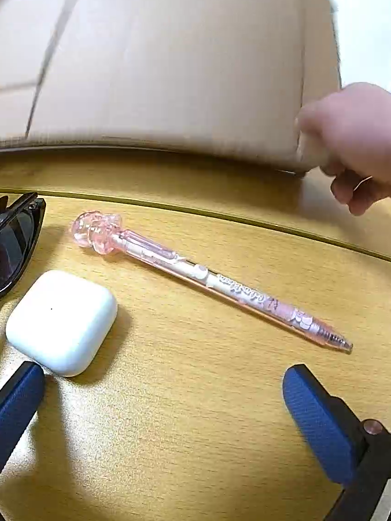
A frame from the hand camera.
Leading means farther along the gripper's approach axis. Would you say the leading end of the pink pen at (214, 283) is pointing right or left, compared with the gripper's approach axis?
Left.
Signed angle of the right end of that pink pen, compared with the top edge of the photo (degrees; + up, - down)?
-24
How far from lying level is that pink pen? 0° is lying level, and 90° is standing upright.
3 degrees.
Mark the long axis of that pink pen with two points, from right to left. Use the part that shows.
(352, 348) and (73, 221)
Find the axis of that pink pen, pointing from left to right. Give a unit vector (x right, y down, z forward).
(0.91, 0.40, -0.15)
